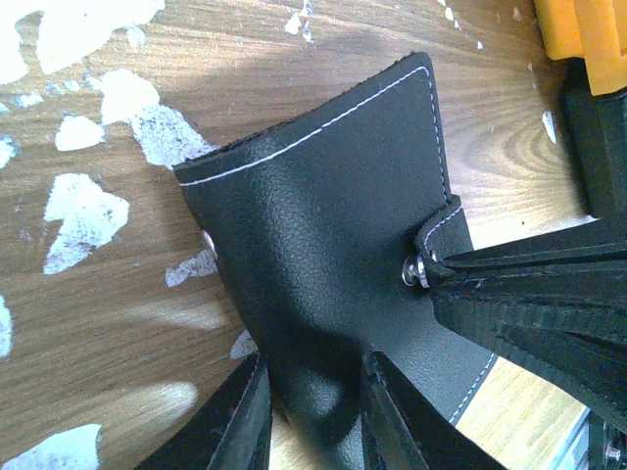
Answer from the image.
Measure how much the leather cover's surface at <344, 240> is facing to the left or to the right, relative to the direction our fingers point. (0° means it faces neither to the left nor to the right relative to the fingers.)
42 deg to the right
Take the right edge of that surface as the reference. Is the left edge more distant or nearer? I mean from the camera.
nearer
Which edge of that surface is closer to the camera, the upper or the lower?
the upper edge
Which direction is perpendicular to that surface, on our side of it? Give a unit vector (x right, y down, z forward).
(0.65, 0.12, -0.75)
